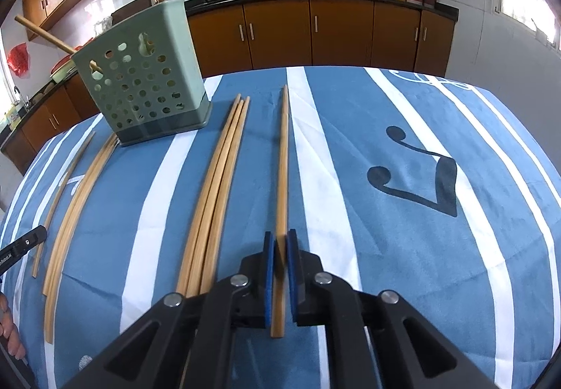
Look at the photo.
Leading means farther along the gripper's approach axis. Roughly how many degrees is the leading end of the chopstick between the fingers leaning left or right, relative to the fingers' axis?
right by 2°
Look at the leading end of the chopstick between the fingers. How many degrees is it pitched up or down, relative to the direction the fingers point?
up by 36°
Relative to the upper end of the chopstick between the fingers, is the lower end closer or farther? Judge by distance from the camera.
closer
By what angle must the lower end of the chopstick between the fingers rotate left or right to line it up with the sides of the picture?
turn it right by 2°
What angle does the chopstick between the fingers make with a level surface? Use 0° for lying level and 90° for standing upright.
0°
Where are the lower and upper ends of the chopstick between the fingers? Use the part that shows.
(278, 338) and (285, 85)
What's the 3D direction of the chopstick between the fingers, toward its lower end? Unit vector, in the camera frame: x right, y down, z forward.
(-0.03, 0.80, -0.60)
